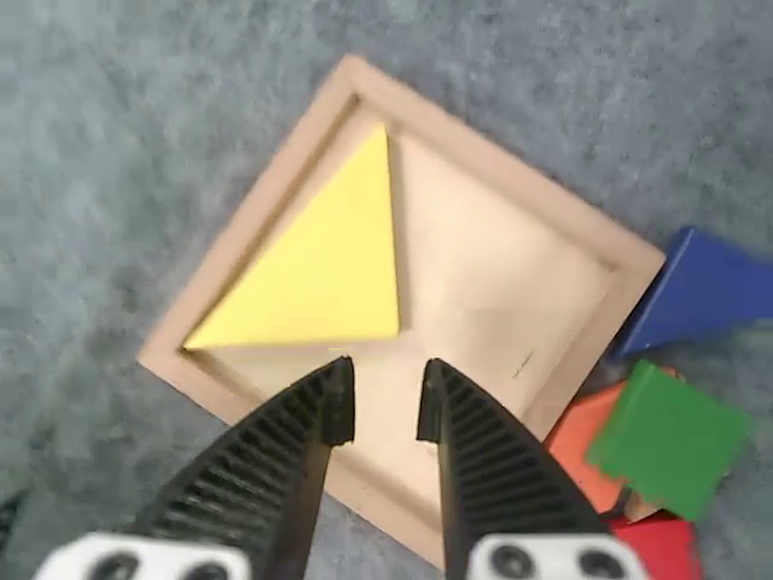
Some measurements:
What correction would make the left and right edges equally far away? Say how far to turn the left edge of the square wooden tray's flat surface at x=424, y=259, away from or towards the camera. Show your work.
Normal (right, down, forward): x=-0.08, y=0.00, z=-1.00
Result: Turn it towards the camera by 1 degree.

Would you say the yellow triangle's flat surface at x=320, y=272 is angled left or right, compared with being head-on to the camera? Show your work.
Normal (right, down, forward): x=-0.11, y=-0.02, z=-0.99
Result: Left.

